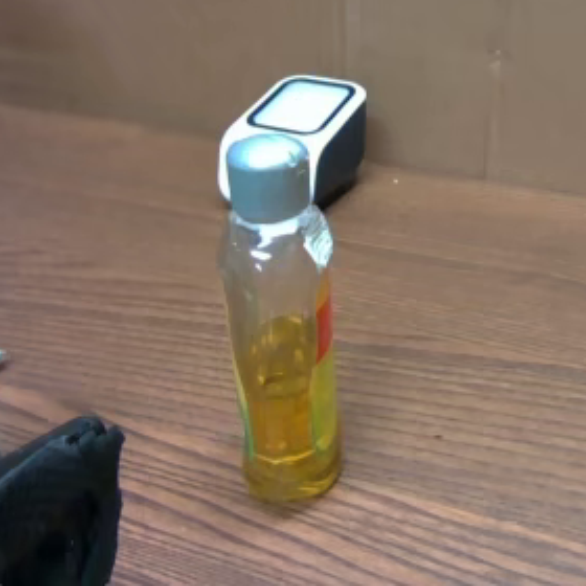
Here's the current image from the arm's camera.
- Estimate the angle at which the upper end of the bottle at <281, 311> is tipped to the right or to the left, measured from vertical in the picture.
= left by 5°
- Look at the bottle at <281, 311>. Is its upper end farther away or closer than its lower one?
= closer
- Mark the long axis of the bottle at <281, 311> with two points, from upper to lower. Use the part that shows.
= <266, 134> and <297, 498>
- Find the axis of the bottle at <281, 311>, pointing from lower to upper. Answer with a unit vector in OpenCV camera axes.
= [-0.08, -0.89, -0.44]
